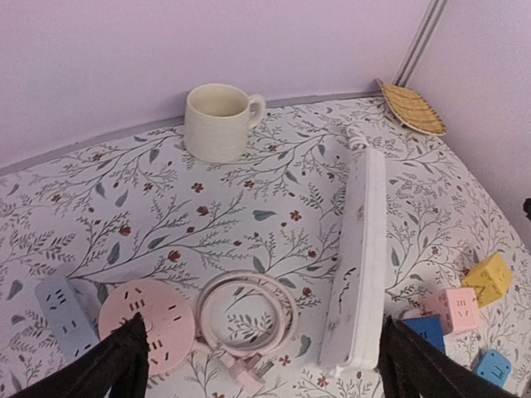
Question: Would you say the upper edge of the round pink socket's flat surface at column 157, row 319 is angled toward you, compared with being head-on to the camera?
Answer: nope

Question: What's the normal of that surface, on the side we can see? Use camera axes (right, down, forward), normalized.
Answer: (0.19, -0.59, -0.79)

